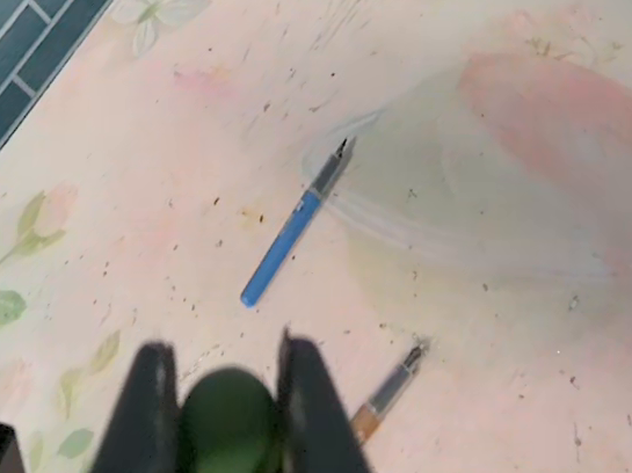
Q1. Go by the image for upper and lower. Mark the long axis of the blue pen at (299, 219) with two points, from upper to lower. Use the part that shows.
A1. (351, 138) and (244, 305)

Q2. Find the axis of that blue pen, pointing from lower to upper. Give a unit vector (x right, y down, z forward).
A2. (0.58, -0.80, 0.14)

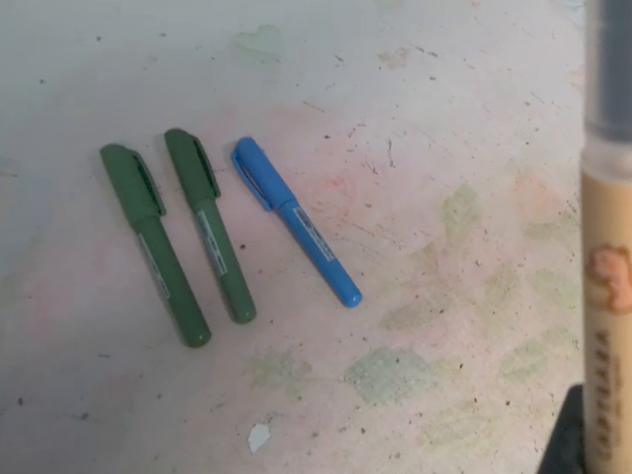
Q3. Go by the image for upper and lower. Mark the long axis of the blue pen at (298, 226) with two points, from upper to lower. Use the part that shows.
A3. (235, 142) and (358, 304)

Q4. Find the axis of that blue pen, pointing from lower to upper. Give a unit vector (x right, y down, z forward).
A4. (-0.53, -0.72, 0.44)

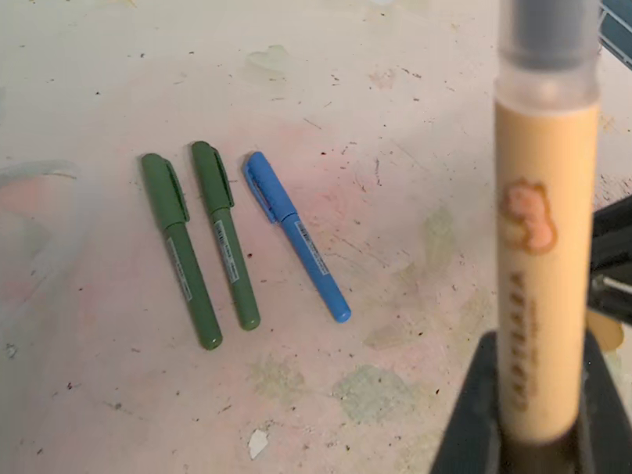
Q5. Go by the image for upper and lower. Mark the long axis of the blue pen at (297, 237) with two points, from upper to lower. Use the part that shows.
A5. (247, 156) and (348, 319)

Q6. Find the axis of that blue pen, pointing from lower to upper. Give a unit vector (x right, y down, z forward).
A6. (-0.53, -0.76, 0.38)

